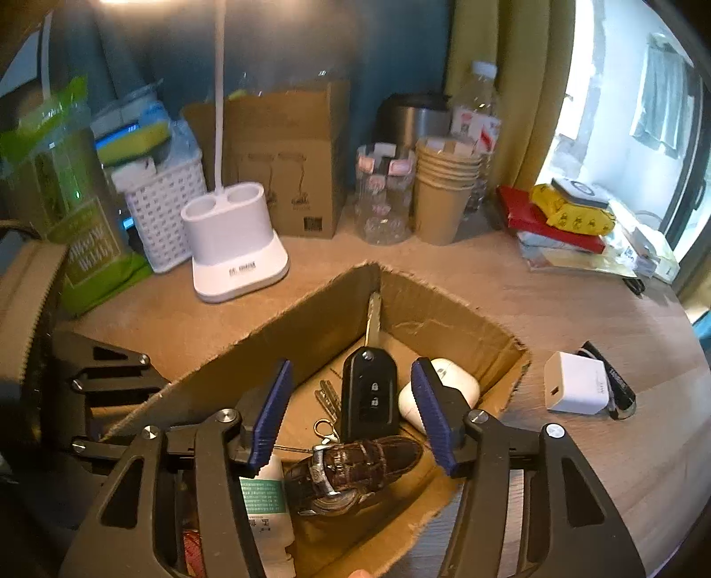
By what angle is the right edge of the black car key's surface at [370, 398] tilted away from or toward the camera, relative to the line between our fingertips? 16° away
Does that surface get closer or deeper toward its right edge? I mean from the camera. Deeper
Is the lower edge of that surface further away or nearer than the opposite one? Nearer
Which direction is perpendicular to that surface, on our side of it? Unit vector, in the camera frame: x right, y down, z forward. [0.29, -0.54, -0.79]
